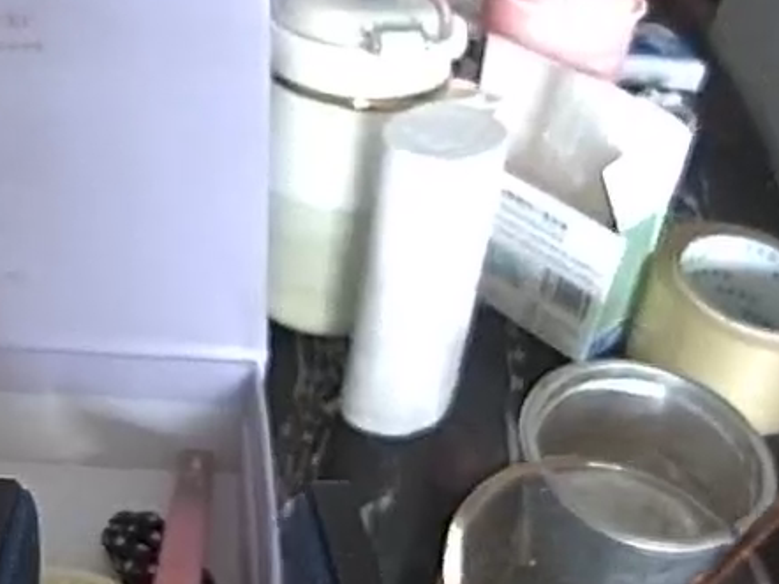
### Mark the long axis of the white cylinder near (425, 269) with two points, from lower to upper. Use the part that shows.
(392, 440) and (452, 97)

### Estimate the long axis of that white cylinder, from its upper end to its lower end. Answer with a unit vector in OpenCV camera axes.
(-0.13, 0.82, 0.56)

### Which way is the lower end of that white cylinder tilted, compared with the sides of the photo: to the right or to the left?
To the left.

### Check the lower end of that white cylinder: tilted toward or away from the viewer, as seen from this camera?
Away from the viewer.

